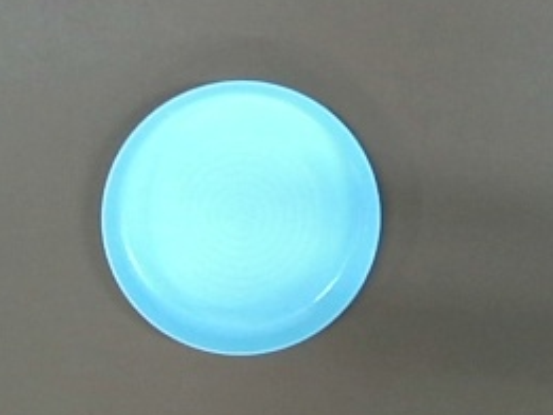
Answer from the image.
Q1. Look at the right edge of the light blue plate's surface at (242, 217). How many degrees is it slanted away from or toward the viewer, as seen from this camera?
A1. away from the viewer by 1 degree

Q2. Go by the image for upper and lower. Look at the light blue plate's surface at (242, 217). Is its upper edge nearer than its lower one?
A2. yep

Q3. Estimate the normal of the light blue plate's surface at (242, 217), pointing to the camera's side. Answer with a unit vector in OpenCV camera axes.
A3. x=0.06, y=0.16, z=-0.99

